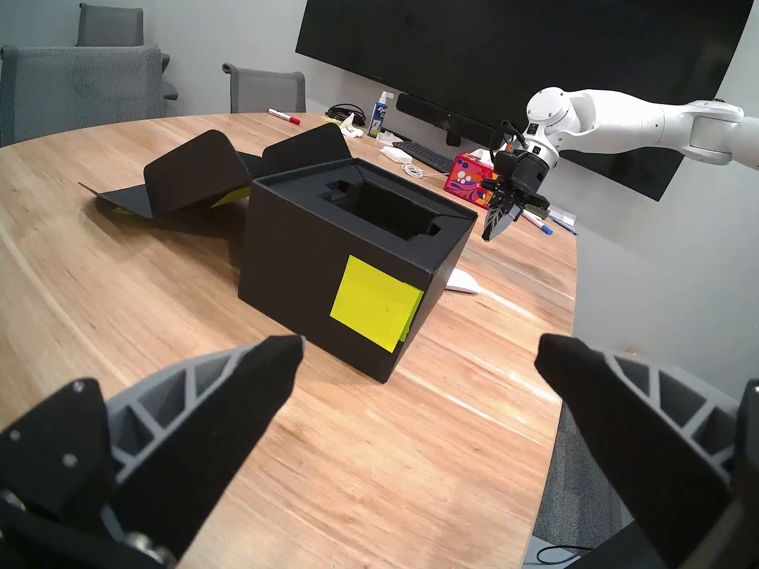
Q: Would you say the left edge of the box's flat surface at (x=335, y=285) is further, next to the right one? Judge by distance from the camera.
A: yes
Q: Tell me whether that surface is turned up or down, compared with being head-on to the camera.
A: down
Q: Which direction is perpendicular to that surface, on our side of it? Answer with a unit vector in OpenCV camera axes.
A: [-0.43, 0.41, -0.80]
